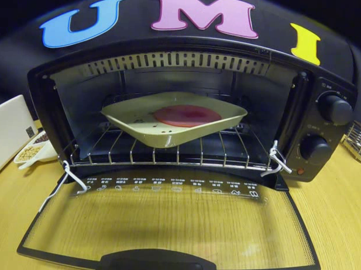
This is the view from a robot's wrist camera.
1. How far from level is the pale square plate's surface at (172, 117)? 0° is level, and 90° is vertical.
2°.
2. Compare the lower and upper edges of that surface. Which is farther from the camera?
Upper.
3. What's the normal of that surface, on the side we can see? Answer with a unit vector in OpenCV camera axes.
[0.04, -0.86, -0.50]
